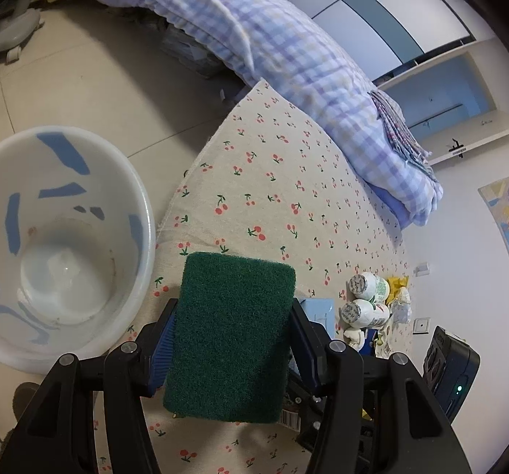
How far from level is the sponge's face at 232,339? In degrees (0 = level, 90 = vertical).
28 degrees.

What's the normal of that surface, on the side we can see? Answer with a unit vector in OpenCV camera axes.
x=0.14, y=-0.41, z=-0.90

